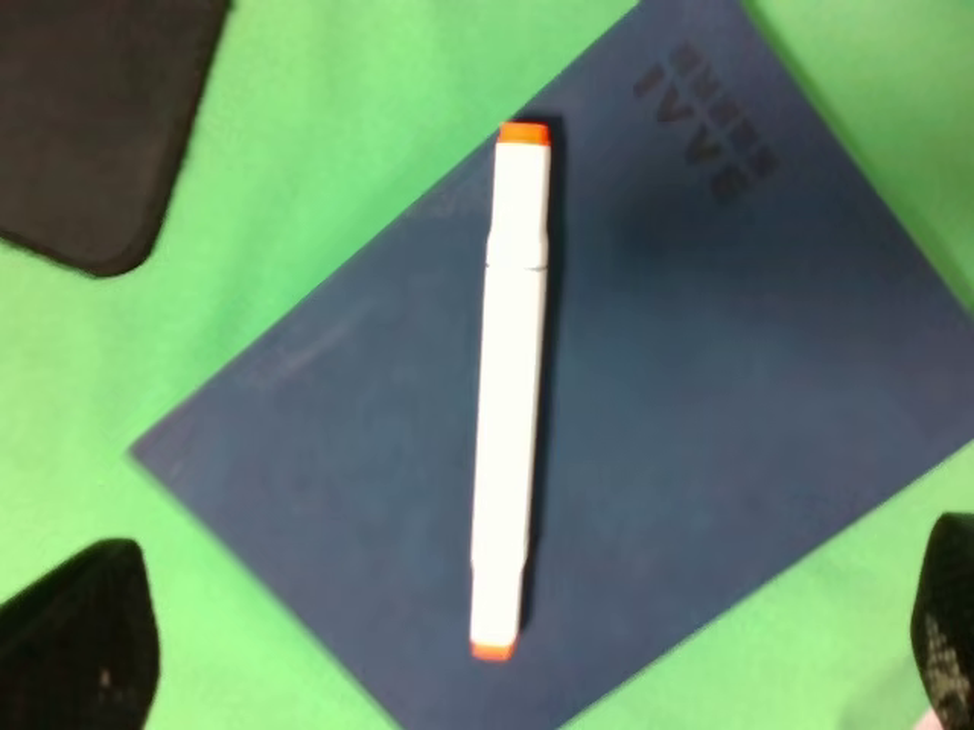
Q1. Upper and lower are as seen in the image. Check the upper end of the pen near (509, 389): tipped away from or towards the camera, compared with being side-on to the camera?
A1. towards the camera

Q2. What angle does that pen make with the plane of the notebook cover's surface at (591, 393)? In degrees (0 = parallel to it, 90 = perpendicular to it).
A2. 0°

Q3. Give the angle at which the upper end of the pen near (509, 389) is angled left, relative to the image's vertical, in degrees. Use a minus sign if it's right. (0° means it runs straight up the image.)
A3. -4

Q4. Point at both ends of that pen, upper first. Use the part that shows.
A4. (526, 122) and (493, 660)

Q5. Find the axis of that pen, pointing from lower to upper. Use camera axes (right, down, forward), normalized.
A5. [0.05, -0.97, -0.23]

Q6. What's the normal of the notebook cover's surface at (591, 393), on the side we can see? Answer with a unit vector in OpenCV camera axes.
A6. [-0.06, 0.23, -0.97]

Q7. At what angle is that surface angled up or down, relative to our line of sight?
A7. down by 15°

